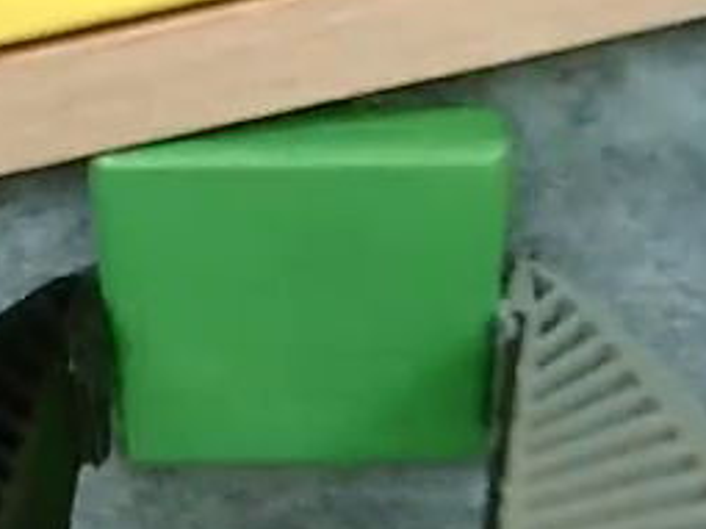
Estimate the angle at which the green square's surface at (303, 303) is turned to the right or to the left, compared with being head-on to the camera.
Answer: 1° to the right.
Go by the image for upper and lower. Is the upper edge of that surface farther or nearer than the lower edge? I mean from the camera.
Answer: Nearer.
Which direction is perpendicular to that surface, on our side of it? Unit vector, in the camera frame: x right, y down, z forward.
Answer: x=0.05, y=0.57, z=-0.82
